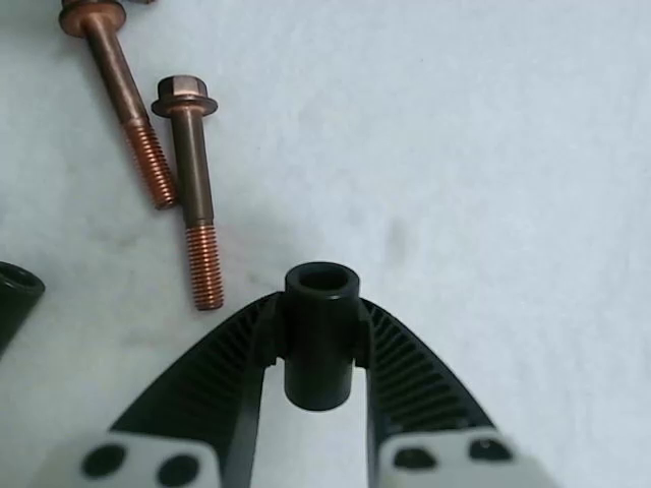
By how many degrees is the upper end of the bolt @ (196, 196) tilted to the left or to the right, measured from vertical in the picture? To the left by 7°
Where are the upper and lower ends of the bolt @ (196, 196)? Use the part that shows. (182, 75) and (209, 309)
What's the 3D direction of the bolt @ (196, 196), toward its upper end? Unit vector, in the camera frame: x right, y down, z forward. (-0.10, -0.99, -0.04)
